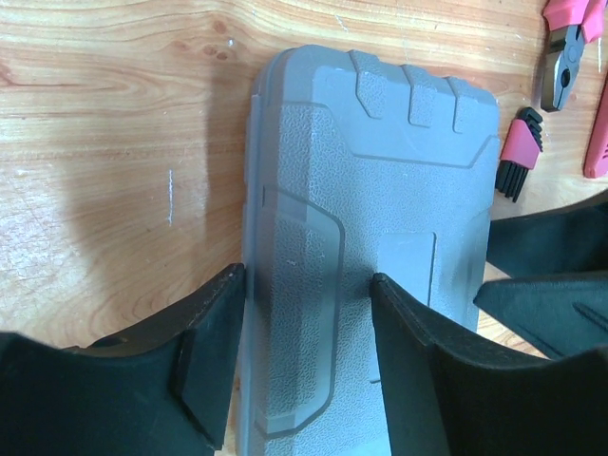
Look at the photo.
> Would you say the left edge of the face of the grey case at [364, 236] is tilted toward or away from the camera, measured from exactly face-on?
Toward the camera
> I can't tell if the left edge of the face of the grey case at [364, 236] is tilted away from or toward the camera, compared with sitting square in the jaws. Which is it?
Toward the camera
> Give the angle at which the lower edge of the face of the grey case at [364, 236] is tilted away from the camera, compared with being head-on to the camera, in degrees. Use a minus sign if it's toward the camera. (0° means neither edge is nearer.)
9
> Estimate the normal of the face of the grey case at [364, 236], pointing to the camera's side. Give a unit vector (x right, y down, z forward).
[0.45, 0.11, -0.89]
